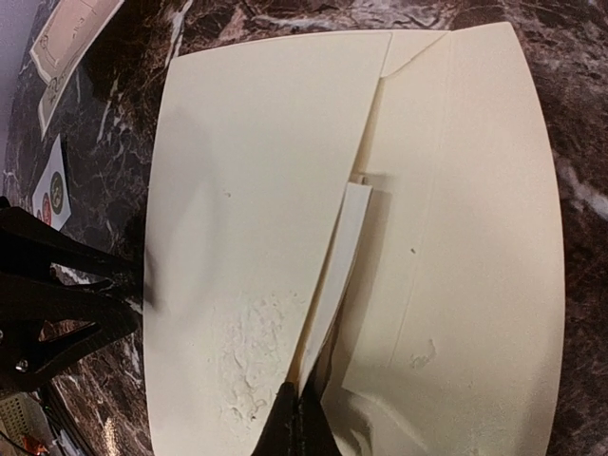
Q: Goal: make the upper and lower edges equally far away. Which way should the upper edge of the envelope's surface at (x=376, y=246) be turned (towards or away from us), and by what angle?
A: Turn it 5° away from us
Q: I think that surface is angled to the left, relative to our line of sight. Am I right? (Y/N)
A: Y
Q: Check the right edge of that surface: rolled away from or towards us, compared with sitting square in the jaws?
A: Towards
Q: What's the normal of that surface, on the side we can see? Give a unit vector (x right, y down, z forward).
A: (-0.50, 0.04, -0.86)
